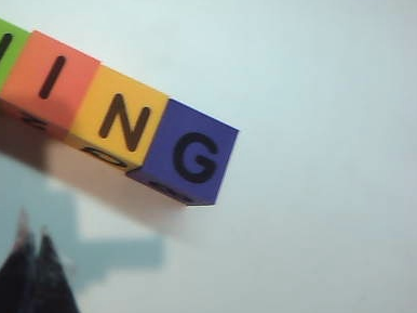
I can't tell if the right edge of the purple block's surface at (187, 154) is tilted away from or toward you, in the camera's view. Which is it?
away
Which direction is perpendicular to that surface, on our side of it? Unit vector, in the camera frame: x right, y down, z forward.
x=0.36, y=-0.10, z=-0.93
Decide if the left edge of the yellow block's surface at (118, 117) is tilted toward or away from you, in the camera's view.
toward
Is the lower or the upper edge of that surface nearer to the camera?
lower
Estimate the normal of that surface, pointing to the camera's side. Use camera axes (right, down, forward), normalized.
x=0.37, y=-0.09, z=-0.93
